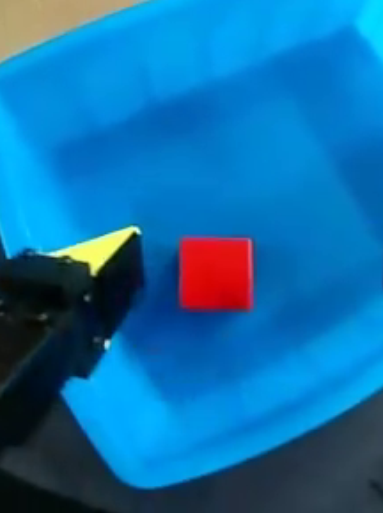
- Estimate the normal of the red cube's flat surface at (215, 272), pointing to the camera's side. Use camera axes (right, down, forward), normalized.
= (-0.08, -0.10, -0.99)
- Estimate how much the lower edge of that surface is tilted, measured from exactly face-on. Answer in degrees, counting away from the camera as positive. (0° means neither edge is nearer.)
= -3
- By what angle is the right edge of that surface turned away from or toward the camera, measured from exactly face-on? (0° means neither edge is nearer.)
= 1 deg toward.
